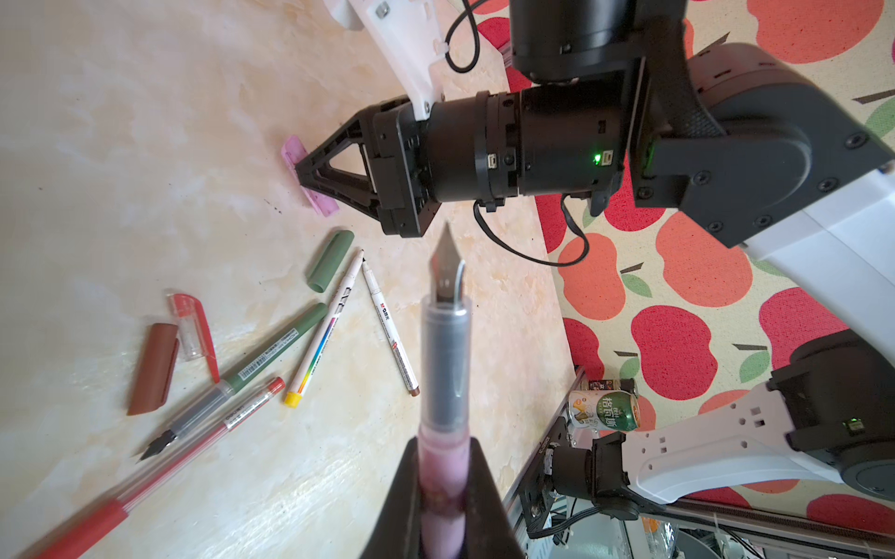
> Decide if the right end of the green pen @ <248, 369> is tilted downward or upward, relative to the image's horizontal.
up
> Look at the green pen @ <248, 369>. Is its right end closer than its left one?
nope
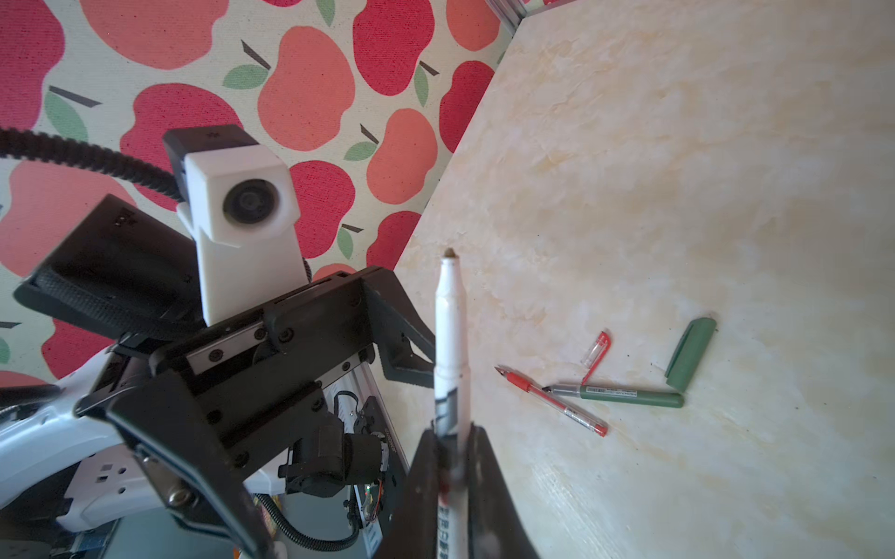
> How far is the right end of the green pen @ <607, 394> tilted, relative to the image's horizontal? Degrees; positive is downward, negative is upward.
6
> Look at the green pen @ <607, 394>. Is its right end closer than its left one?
yep
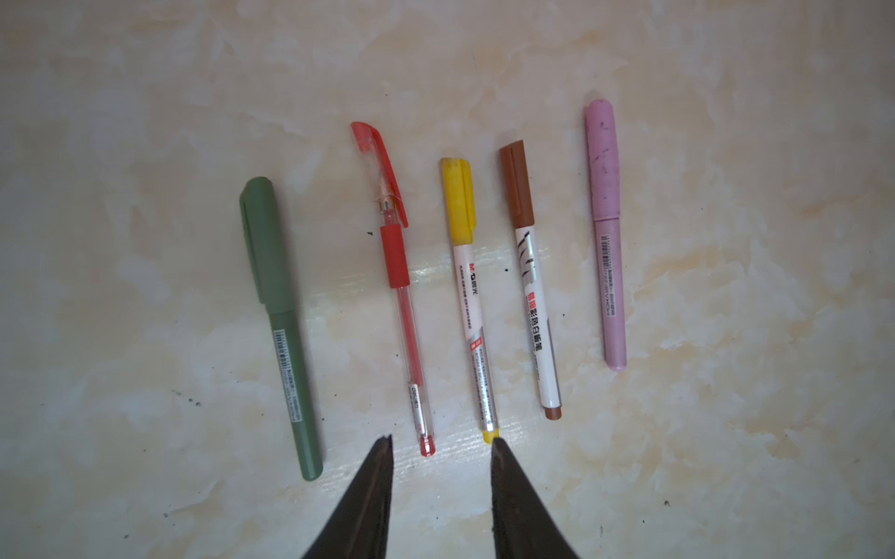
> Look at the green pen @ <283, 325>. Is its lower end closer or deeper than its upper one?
deeper
